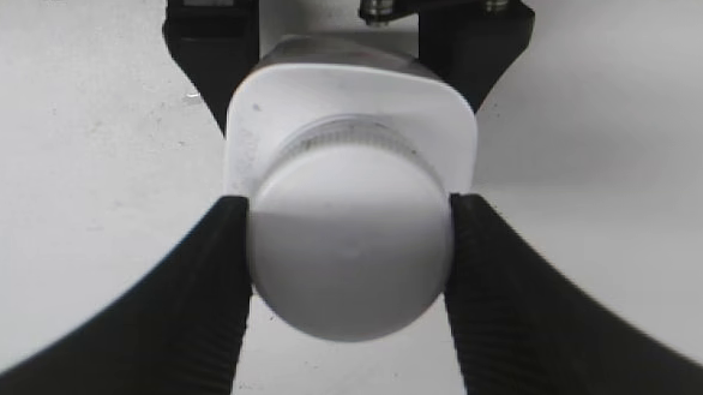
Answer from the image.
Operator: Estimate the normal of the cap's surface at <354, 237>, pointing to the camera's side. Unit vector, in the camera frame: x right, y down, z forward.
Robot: x=0.00, y=0.31, z=-0.95
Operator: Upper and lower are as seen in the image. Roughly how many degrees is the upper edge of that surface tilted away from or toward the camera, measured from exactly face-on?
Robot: 22° toward
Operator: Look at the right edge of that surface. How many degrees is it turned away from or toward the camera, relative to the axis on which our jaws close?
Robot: 1° toward
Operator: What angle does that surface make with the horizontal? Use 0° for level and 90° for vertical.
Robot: 2°
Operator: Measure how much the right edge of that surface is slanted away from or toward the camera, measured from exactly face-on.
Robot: 0°
